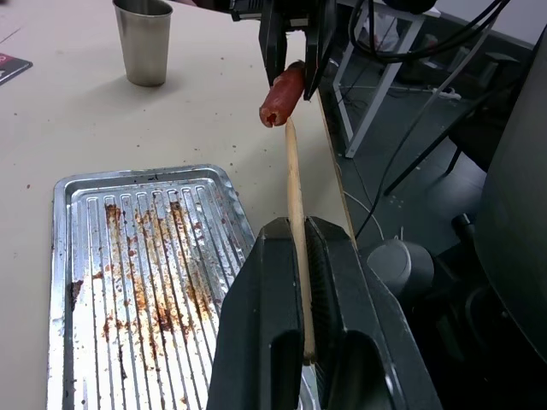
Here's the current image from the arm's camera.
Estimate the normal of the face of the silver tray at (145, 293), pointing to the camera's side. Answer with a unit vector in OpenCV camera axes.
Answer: (0.24, -0.67, -0.71)
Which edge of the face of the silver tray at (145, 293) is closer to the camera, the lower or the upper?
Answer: Lower
